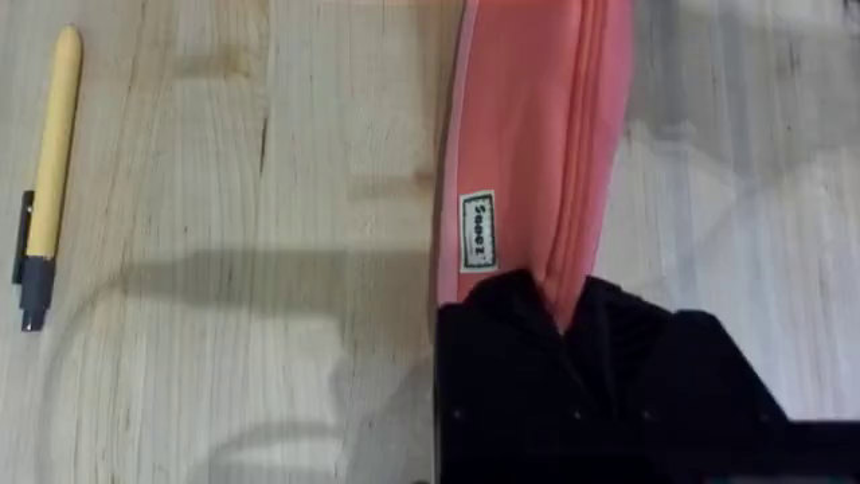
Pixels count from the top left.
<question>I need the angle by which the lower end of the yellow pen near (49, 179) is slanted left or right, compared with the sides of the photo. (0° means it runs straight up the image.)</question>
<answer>left by 9°</answer>
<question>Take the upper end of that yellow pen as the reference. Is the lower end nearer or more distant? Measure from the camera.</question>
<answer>nearer</answer>
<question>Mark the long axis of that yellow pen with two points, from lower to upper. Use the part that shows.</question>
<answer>(24, 331) and (74, 27)</answer>
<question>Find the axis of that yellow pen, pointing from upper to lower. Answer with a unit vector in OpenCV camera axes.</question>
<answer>(-0.03, 0.98, -0.17)</answer>
